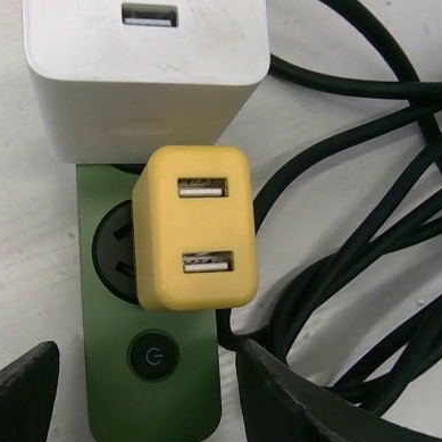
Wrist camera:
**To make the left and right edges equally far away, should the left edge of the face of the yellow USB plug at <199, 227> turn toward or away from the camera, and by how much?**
Turn it away from the camera by 13°.

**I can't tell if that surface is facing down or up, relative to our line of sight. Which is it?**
Up.

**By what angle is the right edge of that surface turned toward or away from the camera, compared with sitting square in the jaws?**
Away by 9°.

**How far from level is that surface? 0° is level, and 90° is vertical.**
1°.

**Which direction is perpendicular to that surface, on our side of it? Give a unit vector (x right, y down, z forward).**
(0.27, -0.20, -0.94)

